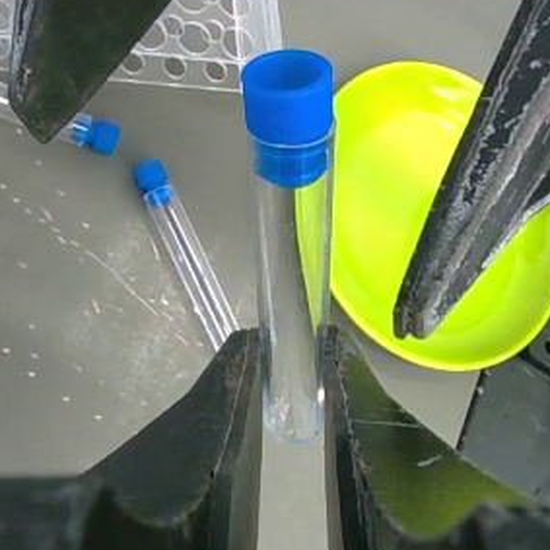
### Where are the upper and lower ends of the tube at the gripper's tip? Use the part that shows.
(287,51) and (299,442)

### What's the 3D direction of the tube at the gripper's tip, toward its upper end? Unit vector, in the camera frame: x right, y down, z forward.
x=-0.04, y=-0.69, z=-0.72

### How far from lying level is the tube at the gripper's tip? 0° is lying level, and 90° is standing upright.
50°

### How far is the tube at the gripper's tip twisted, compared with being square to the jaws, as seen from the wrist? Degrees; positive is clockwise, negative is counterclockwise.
-1

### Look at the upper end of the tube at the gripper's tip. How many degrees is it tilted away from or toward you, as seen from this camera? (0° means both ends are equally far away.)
toward me by 48°

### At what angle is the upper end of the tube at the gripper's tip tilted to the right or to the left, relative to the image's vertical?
to the left by 2°

